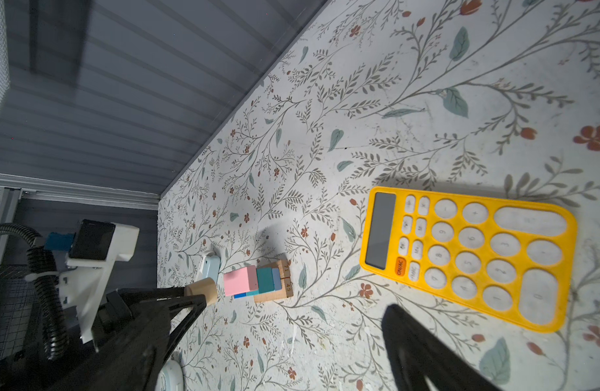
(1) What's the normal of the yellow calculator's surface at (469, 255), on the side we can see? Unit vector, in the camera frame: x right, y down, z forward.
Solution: (-0.59, -0.11, -0.80)
